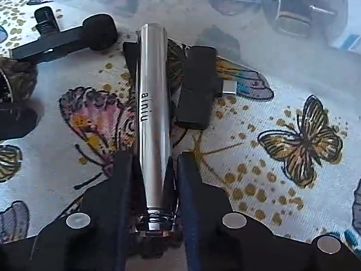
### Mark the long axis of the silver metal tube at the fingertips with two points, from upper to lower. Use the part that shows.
(x=149, y=23) and (x=159, y=235)

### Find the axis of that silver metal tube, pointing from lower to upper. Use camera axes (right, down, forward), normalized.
(-0.08, -0.90, 0.42)

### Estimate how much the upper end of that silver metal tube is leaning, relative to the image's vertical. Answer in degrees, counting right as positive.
-3

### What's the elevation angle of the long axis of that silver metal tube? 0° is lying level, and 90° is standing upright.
3°

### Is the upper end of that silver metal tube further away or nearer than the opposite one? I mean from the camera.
further away

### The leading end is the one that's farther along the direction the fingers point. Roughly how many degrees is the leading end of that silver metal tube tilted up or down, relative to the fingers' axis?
up by 41°

